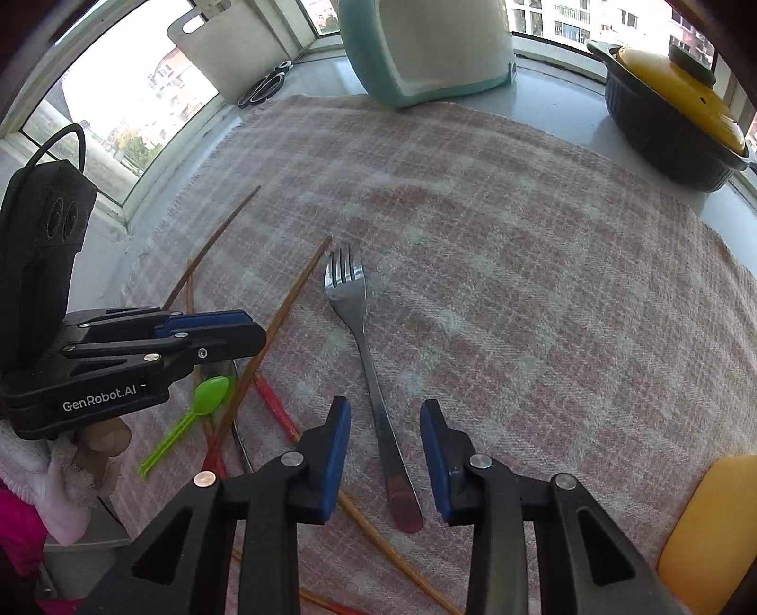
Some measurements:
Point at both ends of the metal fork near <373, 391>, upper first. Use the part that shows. <337, 247> and <413, 532>
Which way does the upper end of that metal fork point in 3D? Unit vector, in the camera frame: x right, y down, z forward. x=-0.26, y=-0.90, z=0.35
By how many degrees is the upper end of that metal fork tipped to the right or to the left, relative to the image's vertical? left by 15 deg
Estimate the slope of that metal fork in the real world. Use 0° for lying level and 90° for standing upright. 3 deg
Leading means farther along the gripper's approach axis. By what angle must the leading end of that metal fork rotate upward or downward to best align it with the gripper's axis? turn it down by 58 deg
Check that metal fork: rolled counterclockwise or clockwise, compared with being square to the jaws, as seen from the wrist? CCW
